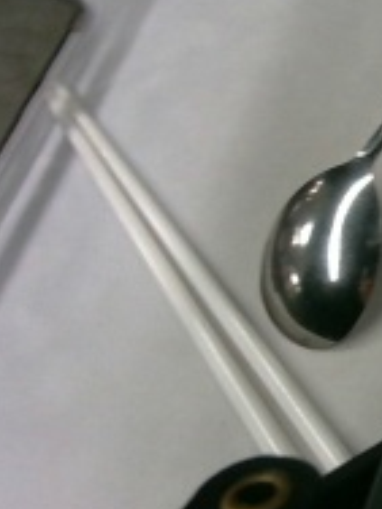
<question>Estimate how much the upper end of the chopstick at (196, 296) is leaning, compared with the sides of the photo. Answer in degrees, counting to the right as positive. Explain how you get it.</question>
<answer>Ends: upper (53, 85); lower (321, 479)
Result: -34</answer>
